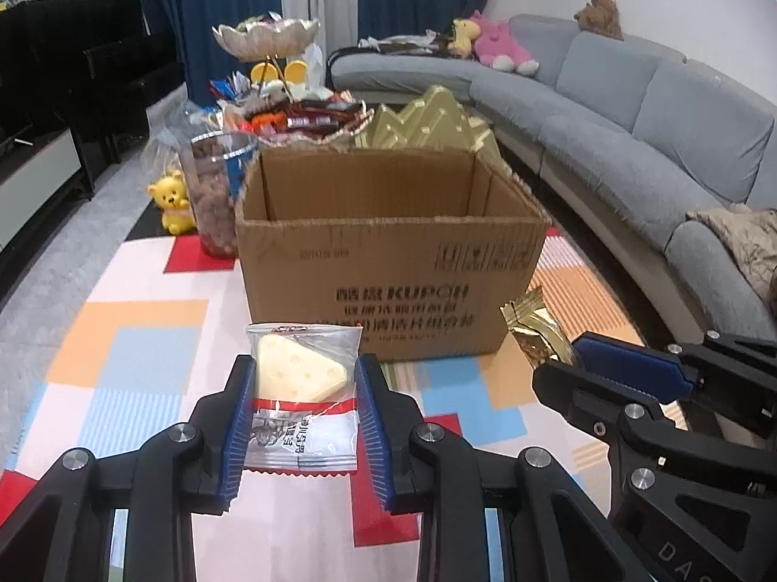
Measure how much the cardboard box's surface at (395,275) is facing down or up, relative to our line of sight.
down by 41°
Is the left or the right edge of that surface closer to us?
left
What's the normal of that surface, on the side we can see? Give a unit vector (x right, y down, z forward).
(0.16, 0.67, -0.72)
